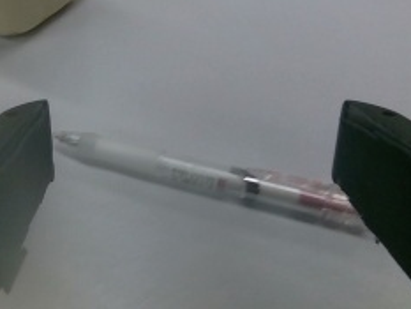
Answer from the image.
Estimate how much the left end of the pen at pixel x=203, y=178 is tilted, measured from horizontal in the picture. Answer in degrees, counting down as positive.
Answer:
-13
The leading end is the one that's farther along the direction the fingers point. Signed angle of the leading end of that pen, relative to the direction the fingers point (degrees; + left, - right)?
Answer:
75
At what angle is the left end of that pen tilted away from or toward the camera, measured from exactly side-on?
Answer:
Away from the camera by 4 degrees.
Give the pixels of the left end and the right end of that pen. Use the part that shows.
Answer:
x=51, y=143 and x=374, y=217
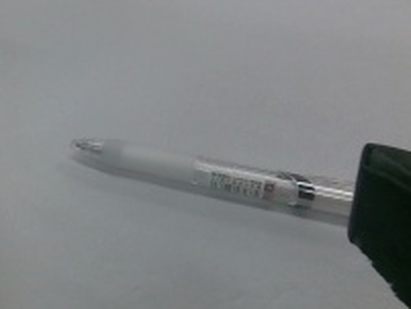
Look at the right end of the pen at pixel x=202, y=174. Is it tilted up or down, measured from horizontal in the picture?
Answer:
Down.
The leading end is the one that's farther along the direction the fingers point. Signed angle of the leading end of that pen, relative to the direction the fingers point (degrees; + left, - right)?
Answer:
65
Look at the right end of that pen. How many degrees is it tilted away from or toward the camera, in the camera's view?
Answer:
Toward the camera by 11 degrees.
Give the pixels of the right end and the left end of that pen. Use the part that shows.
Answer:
x=351, y=205 and x=71, y=146
